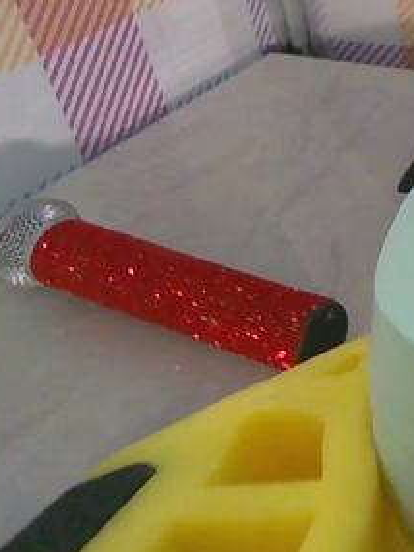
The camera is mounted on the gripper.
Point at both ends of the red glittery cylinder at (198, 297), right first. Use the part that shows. (342, 346) and (36, 243)
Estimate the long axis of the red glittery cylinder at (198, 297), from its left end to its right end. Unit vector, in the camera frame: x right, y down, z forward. [0.70, 0.27, -0.66]
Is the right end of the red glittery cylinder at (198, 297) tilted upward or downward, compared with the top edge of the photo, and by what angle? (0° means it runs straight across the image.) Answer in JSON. {"direction": "down", "degrees": 19}
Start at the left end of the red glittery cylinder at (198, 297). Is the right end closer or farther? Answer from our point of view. Closer
